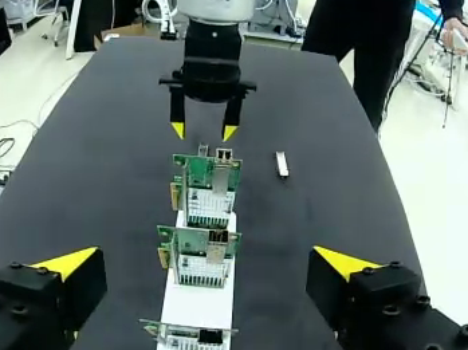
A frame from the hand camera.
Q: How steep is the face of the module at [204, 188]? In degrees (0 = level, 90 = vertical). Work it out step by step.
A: Normal (right, down, forward): [-0.10, 0.74, -0.66]
Up: [0.09, -0.62, -0.78]
Result: 88°
